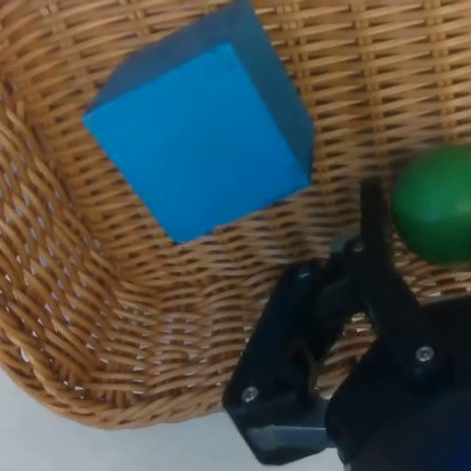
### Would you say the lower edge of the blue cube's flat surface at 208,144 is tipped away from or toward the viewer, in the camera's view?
Away from the viewer

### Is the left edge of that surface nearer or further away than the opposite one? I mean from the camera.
Further away

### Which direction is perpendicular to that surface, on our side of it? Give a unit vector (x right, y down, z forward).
[-0.10, 0.55, -0.83]

